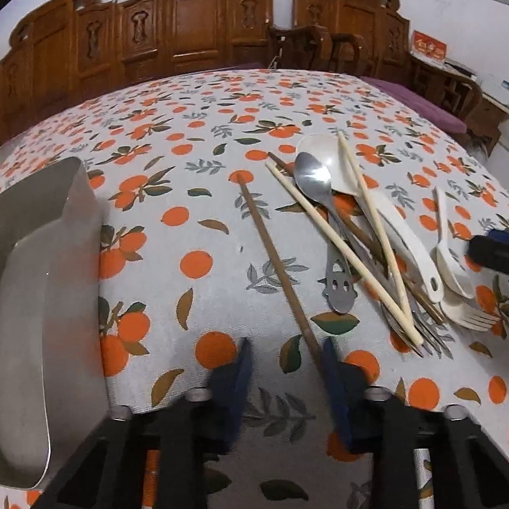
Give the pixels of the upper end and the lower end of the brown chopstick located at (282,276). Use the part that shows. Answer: (239,177) and (326,375)
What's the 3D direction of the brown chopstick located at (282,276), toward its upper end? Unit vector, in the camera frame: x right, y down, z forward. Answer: [-0.29, -0.75, 0.59]
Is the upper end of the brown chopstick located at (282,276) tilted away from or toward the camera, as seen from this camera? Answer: Away.
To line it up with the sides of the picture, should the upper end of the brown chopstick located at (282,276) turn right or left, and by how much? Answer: Turn it right by 24°.
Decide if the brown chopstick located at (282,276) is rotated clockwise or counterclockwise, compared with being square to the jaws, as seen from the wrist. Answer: Counterclockwise.
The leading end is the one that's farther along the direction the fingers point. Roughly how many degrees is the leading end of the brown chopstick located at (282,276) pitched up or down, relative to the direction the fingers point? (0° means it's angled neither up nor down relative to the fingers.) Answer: Up by 43°.
